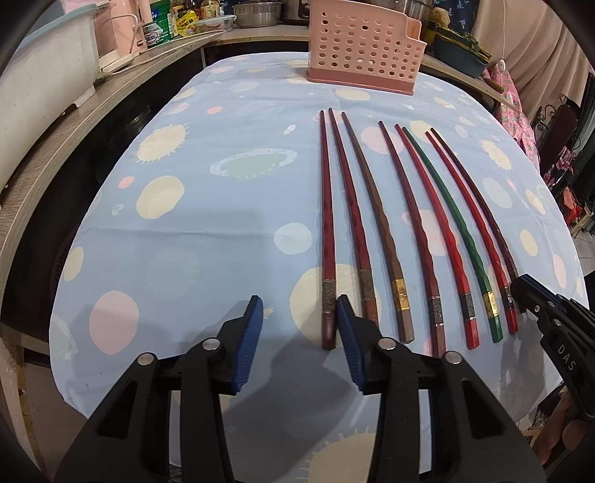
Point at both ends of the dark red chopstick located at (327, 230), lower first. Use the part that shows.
(328, 350) and (321, 110)
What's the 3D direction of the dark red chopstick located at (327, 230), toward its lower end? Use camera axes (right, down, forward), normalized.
(-0.05, 0.87, -0.49)
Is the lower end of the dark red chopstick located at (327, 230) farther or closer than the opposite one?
Closer.
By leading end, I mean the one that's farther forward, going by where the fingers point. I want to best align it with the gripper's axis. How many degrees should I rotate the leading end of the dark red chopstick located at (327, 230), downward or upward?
Turn it 45° down.
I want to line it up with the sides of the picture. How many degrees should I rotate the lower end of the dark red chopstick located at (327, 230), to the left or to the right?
Turn it 2° left.
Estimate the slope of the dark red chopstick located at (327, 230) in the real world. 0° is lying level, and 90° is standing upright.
0°.
